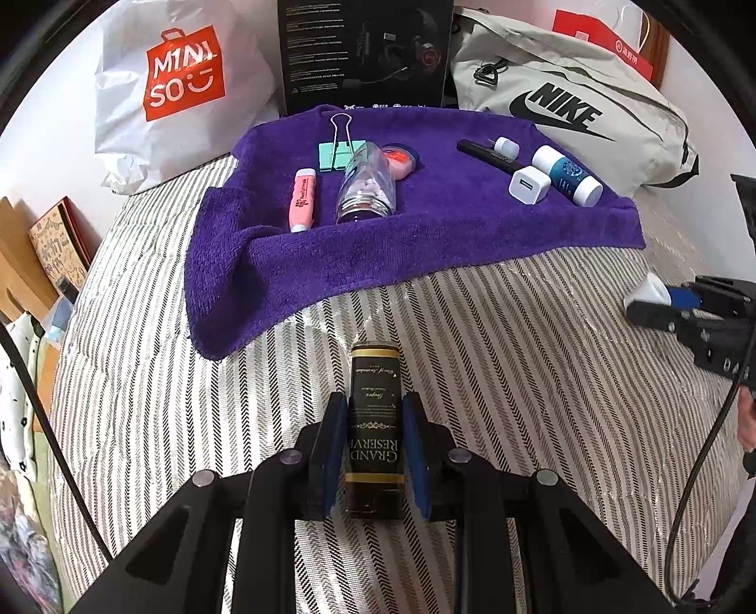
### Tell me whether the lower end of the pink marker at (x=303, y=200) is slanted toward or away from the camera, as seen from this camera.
Toward the camera

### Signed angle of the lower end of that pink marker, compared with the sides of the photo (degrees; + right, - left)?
-7

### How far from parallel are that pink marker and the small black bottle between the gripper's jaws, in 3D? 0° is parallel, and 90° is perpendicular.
7 degrees

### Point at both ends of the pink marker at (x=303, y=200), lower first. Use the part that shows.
(x=299, y=232) and (x=307, y=168)

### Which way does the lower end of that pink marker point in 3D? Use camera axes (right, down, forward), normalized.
(0.12, 0.83, -0.54)

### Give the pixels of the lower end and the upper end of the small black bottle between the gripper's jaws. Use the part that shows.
(x=373, y=519) and (x=375, y=339)

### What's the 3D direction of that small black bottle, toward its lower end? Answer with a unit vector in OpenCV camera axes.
(0.00, 0.85, -0.52)

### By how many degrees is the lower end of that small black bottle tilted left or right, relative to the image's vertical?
0 degrees

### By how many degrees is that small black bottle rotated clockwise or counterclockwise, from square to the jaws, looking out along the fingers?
1 degree clockwise

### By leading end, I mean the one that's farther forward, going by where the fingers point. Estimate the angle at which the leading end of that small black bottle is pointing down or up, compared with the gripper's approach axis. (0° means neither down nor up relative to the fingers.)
47 degrees up

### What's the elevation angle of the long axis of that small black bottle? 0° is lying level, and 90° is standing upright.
4 degrees

